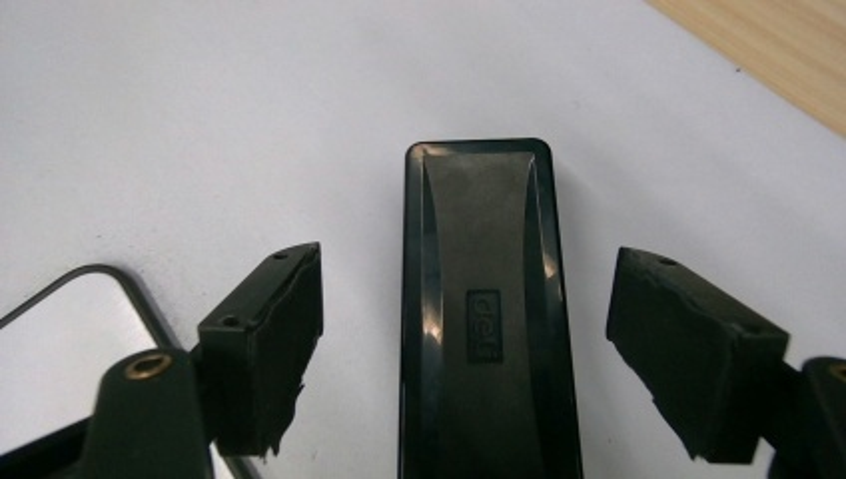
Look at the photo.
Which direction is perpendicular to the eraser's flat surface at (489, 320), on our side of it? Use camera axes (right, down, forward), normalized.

(-0.08, -0.31, -0.95)

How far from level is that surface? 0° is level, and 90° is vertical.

1 degree

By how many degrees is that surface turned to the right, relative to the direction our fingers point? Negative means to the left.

-6

